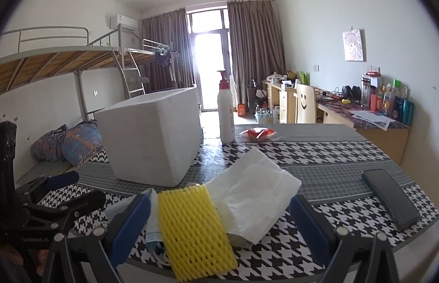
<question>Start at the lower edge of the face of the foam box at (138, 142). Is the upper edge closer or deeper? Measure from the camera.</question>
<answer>Closer.</answer>
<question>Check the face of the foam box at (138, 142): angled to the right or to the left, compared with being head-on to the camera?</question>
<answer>Left.</answer>
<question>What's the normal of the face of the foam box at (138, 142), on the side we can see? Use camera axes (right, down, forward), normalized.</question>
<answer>x=-0.19, y=0.41, z=-0.89</answer>
